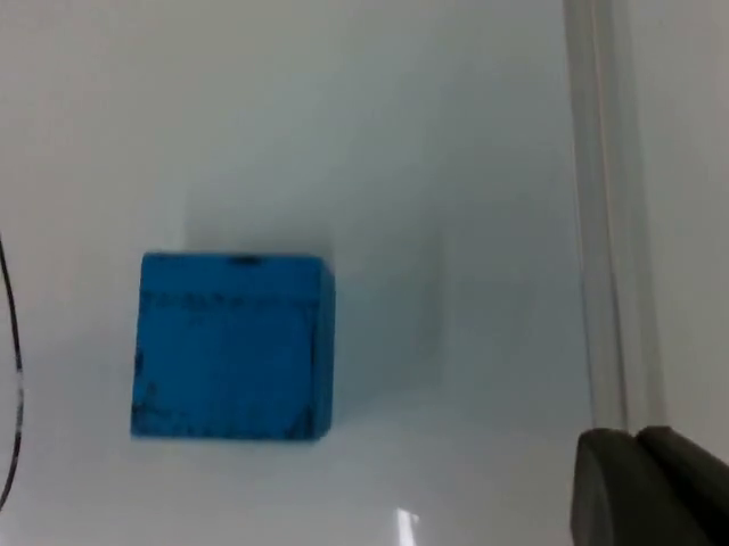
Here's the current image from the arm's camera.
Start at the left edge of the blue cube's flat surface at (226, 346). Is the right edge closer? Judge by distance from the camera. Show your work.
Normal (right, down, forward): x=-0.07, y=-0.19, z=-0.98
Result: yes
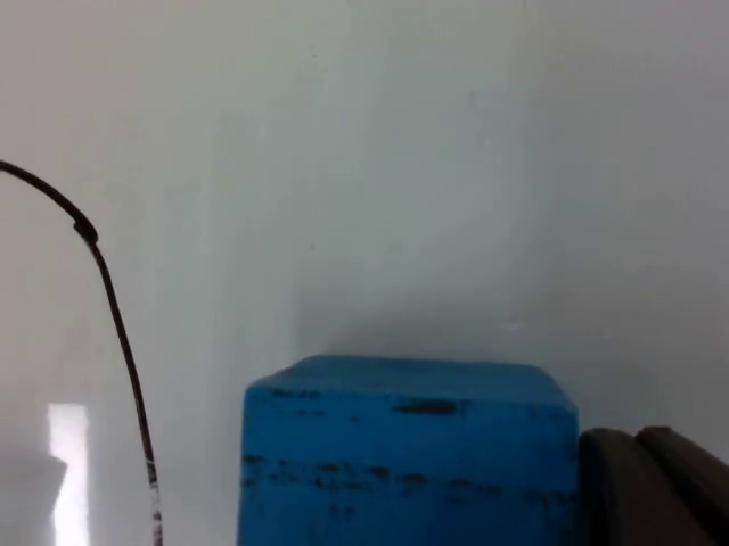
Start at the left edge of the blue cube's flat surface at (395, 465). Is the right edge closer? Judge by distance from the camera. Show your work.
Normal (right, down, forward): x=-0.19, y=-0.13, z=-0.97
Result: yes
